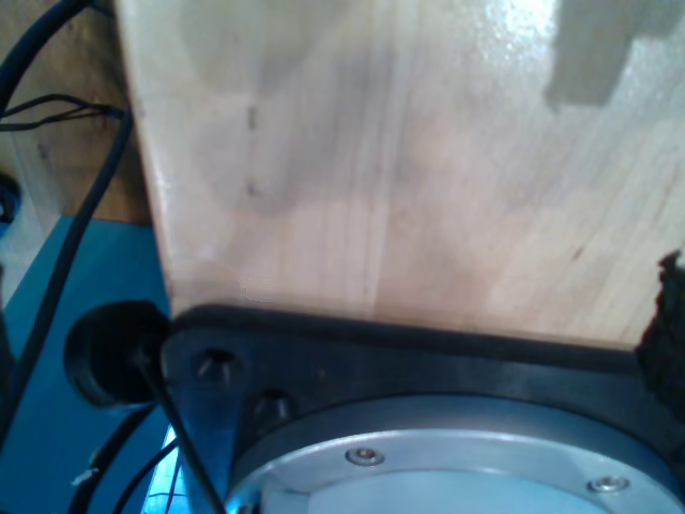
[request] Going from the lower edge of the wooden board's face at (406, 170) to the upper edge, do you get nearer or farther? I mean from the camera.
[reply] nearer
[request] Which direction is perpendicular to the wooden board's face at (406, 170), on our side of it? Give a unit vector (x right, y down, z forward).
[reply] (-0.08, 0.68, -0.73)
